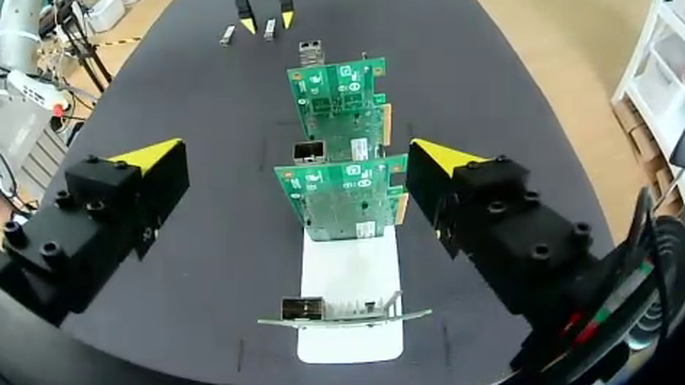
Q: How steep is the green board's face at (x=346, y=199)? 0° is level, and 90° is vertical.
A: 89°
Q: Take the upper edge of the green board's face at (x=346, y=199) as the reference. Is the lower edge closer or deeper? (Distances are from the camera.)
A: deeper
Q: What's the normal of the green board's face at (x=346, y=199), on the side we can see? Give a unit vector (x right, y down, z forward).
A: x=0.05, y=0.89, z=-0.46
